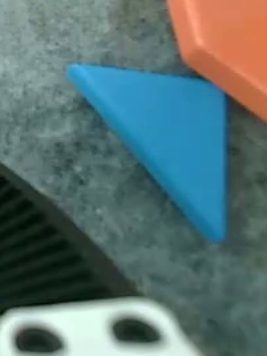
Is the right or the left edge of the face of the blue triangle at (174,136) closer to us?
left
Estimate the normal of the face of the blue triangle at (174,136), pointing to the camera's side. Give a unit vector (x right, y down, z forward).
(0.27, -0.01, -0.96)
